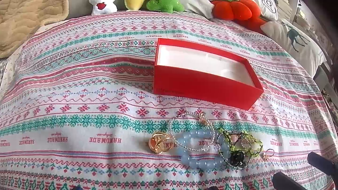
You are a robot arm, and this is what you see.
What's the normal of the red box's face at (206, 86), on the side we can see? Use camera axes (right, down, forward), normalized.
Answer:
x=-0.03, y=0.73, z=-0.69
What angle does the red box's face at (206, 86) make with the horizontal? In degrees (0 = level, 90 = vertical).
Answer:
83 deg
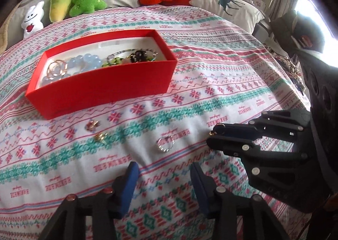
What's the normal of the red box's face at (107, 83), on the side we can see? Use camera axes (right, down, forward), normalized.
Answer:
x=0.34, y=0.85, z=-0.41
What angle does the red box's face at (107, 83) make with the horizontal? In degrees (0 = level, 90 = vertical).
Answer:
89 deg
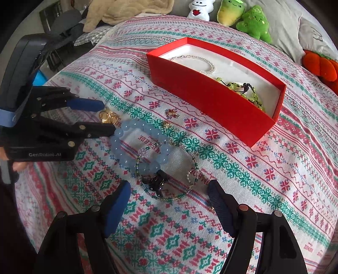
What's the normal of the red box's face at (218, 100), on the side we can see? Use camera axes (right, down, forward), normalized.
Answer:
x=-0.70, y=0.66, z=-0.29
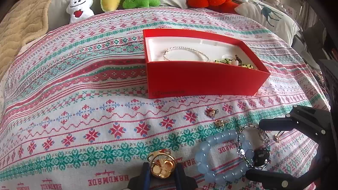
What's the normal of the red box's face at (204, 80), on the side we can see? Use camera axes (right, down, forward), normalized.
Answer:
x=0.18, y=0.75, z=-0.63
